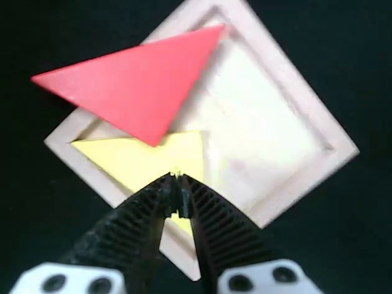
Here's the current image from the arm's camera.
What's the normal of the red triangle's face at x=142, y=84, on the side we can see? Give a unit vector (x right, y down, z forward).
[0.13, 0.27, -0.96]

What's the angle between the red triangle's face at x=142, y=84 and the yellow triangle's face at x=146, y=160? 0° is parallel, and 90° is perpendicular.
4 degrees

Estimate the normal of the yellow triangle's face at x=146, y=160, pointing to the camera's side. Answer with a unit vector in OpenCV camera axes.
[0.07, 0.24, -0.97]

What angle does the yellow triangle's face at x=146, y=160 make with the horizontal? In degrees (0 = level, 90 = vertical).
2 degrees

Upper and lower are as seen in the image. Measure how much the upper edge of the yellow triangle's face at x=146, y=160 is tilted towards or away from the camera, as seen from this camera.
towards by 16 degrees

